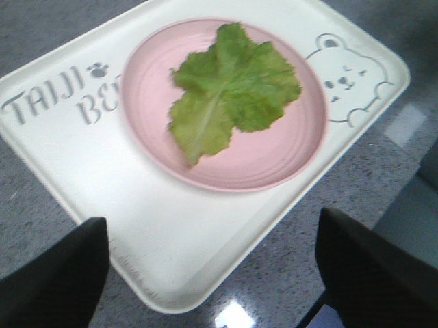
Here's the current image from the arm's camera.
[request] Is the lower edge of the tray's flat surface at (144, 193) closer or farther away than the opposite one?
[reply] closer
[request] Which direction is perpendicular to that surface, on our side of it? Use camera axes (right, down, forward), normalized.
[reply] x=0.14, y=-0.40, z=-0.90
